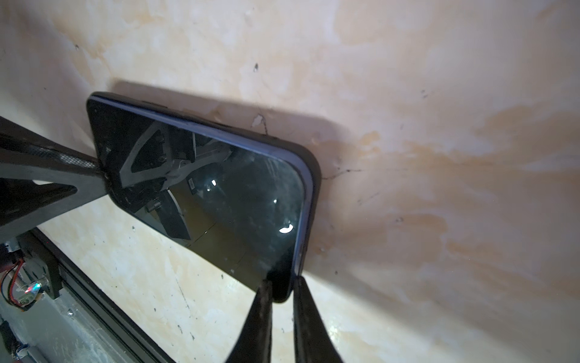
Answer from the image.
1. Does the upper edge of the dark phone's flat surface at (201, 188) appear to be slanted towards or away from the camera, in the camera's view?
towards
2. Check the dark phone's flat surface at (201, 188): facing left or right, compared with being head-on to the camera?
left
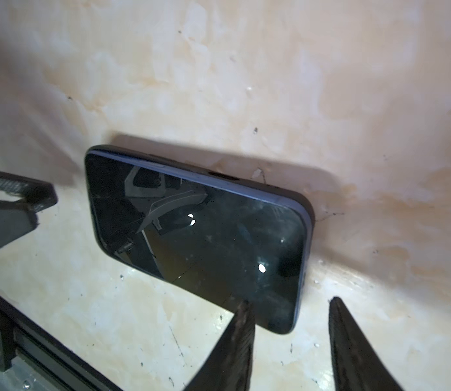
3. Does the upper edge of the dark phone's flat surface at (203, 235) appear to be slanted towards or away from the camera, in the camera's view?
towards
